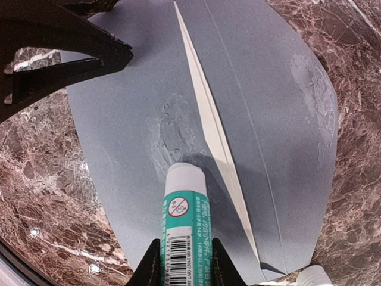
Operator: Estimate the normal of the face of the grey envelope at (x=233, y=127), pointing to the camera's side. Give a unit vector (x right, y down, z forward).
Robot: x=-0.14, y=0.10, z=-0.98
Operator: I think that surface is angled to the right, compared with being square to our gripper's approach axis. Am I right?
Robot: no
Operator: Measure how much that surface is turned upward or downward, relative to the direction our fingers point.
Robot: up by 19°
